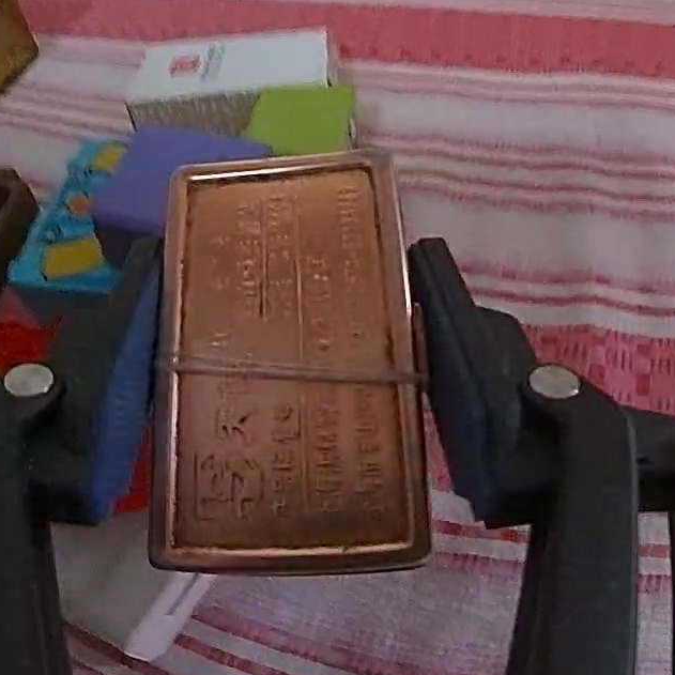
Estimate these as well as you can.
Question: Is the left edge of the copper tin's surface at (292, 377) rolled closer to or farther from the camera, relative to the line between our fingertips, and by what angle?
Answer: Farther by 7°

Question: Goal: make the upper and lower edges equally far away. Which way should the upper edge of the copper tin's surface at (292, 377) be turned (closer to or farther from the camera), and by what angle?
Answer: Turn it closer to the camera by 16°

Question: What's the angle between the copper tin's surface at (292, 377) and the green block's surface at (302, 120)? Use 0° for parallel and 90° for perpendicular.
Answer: 13°

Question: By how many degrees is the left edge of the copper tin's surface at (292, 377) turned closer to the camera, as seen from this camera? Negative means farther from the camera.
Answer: -6

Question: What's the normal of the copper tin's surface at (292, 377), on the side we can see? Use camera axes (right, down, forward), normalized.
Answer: x=-0.04, y=-0.33, z=-0.94

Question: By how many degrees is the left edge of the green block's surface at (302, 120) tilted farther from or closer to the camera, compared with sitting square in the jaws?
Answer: Farther by 9°

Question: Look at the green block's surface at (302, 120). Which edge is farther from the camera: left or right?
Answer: Left

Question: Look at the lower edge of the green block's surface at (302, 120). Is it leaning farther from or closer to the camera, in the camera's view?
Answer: Closer

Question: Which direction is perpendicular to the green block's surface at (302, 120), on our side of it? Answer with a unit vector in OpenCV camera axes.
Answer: x=-0.09, y=-0.53, z=-0.84

